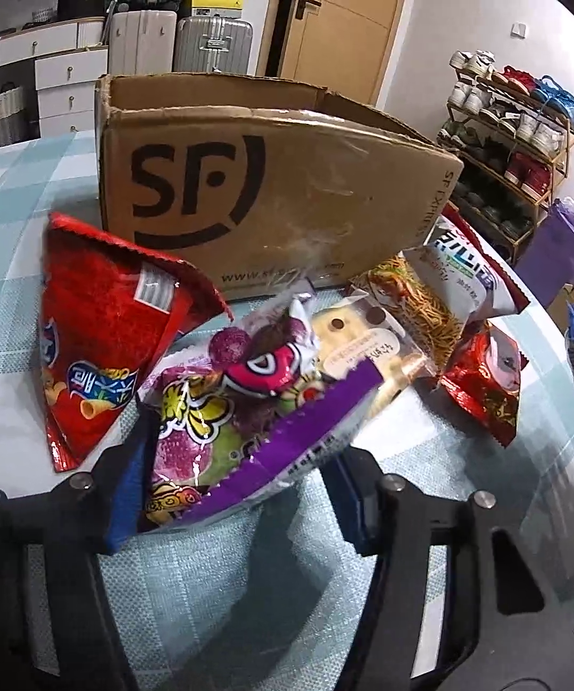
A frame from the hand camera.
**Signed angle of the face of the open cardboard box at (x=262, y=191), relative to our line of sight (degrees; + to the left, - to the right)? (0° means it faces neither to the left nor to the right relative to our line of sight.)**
-25

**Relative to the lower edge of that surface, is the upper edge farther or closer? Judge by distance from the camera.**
closer

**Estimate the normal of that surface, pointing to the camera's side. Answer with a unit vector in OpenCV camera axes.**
[0.41, 0.78, -0.47]

